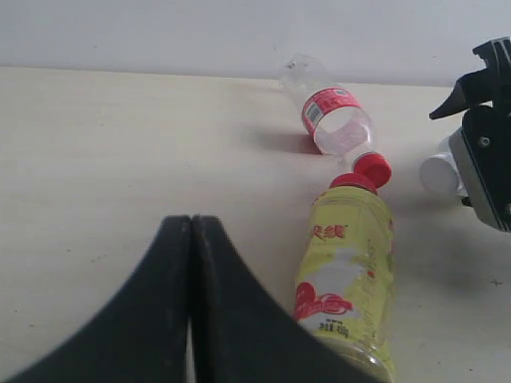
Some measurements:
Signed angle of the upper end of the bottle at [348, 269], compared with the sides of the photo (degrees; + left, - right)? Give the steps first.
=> Ends: upper [351, 173]; lower [344, 375]
Result: -2
